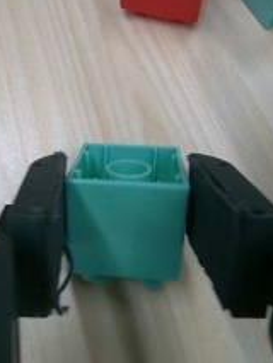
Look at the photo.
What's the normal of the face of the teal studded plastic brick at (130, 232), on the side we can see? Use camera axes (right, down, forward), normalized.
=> (0.02, 0.26, -0.97)
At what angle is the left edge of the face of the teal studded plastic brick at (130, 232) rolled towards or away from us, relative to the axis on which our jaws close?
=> 5 deg away
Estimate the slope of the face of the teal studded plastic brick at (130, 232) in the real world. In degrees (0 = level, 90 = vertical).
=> 34 deg
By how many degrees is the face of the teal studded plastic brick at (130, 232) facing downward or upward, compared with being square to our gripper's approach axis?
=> 6 deg up
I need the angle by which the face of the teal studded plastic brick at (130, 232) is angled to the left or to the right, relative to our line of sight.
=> 0 deg
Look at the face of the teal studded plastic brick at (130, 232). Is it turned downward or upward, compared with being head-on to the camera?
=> down
